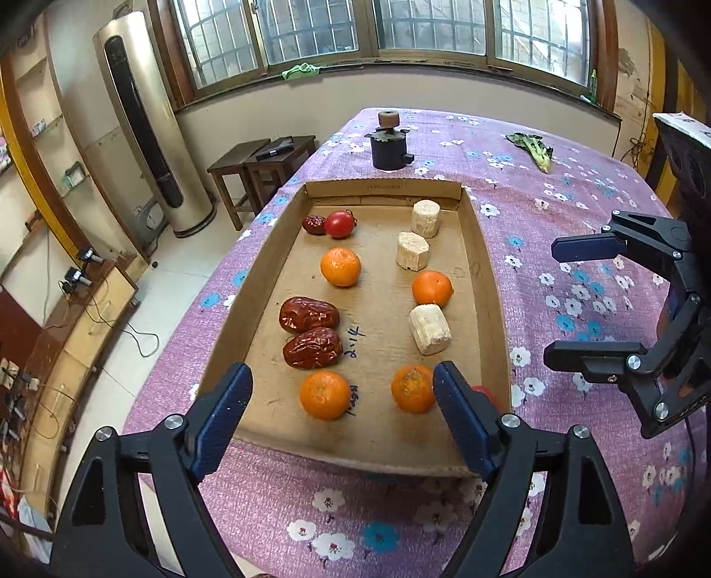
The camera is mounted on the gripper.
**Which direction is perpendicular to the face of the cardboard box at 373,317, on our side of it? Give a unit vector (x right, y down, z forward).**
x=-0.07, y=-0.64, z=-0.77

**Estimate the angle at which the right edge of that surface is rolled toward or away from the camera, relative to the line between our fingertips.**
Toward the camera by 7 degrees

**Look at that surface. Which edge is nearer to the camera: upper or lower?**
The lower edge

